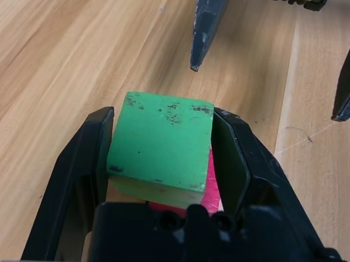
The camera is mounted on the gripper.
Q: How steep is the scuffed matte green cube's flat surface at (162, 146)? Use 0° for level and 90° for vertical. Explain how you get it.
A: Normal (right, down, forward): [0.03, -0.43, -0.90]
Up: [0.11, -0.40, -0.91]
Result: 5 degrees
